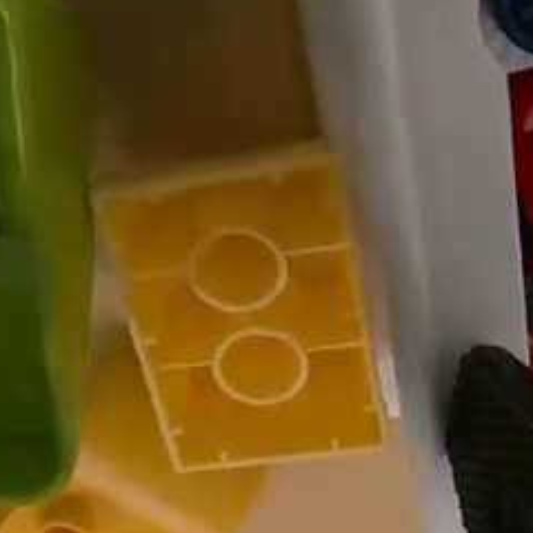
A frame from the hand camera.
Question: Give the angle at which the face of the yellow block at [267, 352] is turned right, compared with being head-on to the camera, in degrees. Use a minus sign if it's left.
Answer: -2

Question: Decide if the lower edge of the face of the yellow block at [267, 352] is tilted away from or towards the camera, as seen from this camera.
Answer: Away from the camera.

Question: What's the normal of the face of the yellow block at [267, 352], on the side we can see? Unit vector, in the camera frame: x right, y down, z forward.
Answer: (-0.03, 0.55, -0.84)

